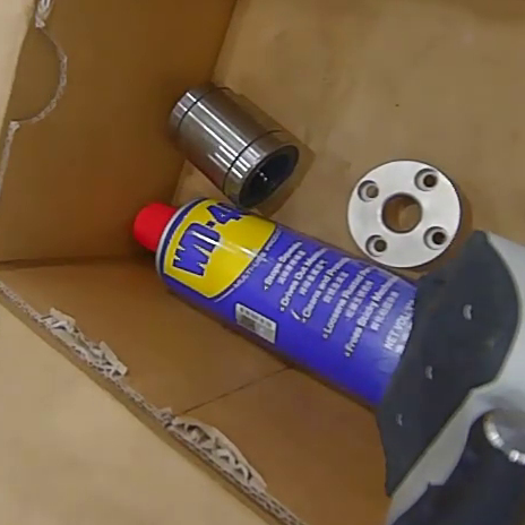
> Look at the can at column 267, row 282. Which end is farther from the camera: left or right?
left
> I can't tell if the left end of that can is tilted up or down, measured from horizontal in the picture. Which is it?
up
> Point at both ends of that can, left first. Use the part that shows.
column 141, row 212 and column 403, row 359
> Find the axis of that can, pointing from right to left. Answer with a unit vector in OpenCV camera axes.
x=-0.80, y=-0.43, z=0.42
